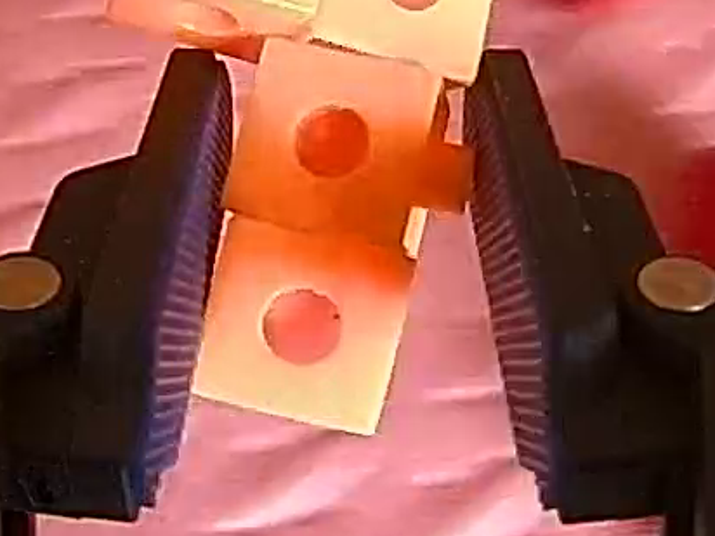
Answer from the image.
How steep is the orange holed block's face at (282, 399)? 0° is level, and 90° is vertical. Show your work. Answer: Normal (right, down, forward): x=0.11, y=0.12, z=-0.99
Up: x=0.00, y=-0.31, z=-0.95
Result: 25°.
